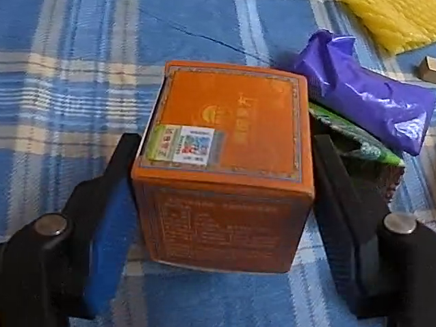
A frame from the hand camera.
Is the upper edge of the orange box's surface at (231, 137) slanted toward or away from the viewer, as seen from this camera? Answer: Away.
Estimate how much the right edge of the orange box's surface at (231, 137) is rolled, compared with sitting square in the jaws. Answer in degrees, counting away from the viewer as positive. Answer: 2
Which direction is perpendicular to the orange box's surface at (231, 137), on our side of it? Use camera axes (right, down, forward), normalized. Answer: (0.03, -0.58, -0.81)
